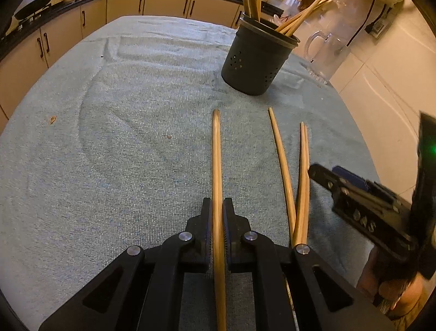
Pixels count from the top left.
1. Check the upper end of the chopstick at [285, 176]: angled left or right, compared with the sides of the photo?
left
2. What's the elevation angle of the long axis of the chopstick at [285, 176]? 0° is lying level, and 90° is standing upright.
1 degree
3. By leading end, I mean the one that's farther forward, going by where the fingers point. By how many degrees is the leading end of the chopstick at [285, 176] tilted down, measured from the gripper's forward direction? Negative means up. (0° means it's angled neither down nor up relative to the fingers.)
-44
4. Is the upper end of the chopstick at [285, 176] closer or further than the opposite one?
further
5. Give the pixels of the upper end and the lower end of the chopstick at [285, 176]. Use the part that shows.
[269, 107] and [294, 246]
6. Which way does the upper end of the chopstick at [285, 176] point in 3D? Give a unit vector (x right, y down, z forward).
[0.01, -0.88, 0.48]
